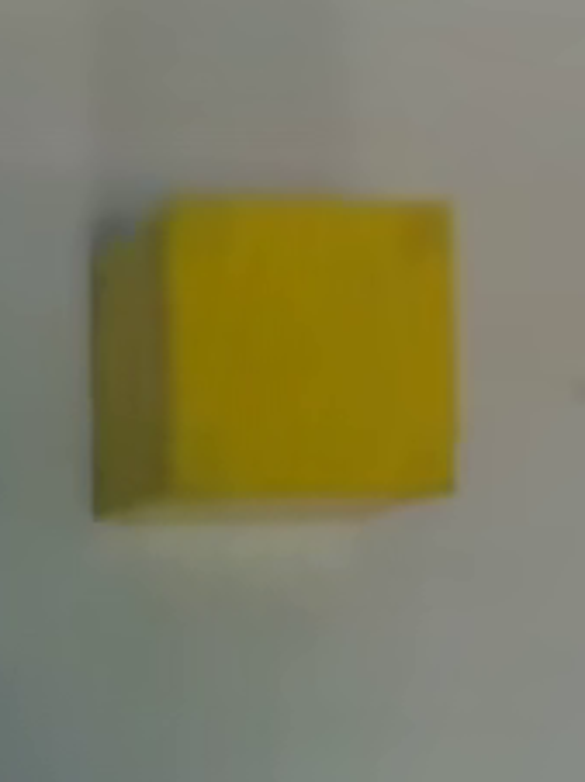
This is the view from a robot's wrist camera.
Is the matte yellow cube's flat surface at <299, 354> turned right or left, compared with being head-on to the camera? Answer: right
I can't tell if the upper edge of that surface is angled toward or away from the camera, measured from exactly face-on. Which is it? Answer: away
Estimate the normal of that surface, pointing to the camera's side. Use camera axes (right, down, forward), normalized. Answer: (0.29, -0.17, -0.94)
